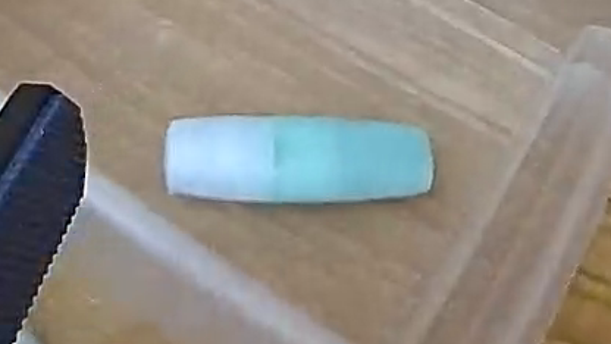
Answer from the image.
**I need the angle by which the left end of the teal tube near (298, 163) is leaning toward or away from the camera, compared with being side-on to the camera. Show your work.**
Ends: left (161, 161); right (435, 161)
Axis, right to left (right, down, forward): [-0.99, 0.01, -0.13]
Result: 7 degrees toward the camera

